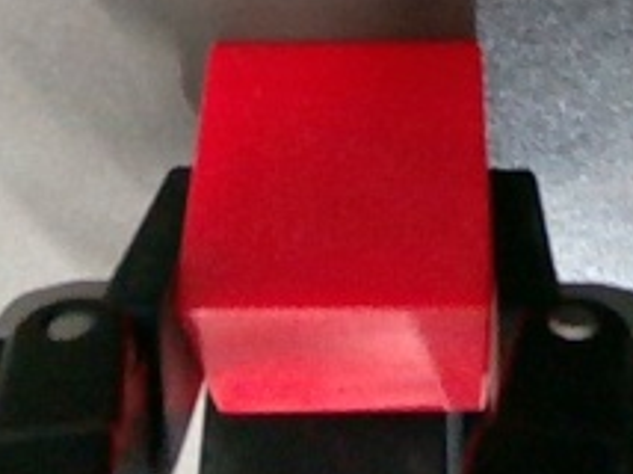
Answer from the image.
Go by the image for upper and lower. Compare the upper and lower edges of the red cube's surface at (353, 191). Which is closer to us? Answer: the lower edge
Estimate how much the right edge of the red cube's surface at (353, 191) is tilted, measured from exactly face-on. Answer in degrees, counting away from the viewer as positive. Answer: -2
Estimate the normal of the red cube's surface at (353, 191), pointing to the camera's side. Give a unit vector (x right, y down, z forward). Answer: x=-0.06, y=-0.35, z=-0.94
